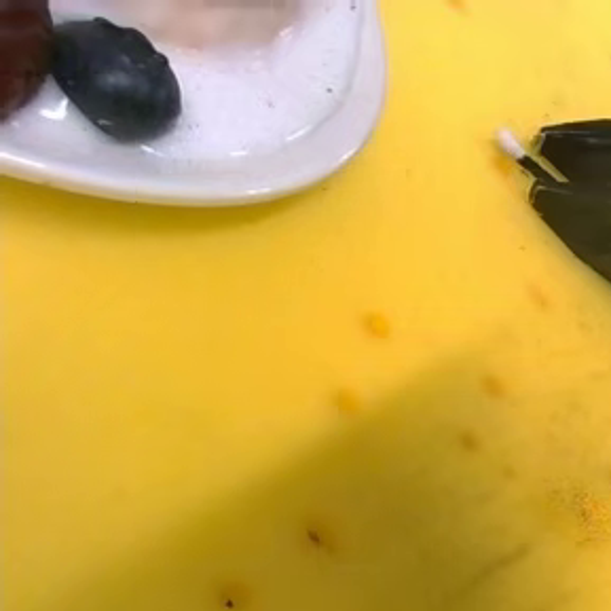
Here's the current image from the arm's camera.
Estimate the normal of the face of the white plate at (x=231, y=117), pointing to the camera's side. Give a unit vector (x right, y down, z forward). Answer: [0.53, -0.49, -0.70]
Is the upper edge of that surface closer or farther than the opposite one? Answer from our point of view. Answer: Farther
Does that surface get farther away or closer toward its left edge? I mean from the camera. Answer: Closer
